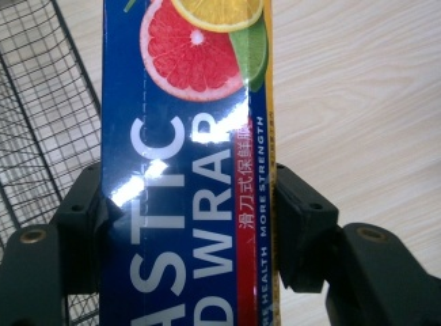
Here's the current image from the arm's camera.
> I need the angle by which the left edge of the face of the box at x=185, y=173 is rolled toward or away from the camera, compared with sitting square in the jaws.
0 degrees
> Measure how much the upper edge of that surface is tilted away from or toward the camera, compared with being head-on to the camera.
away from the camera by 3 degrees
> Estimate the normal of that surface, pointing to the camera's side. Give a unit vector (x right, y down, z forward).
[0.22, -0.09, -0.97]
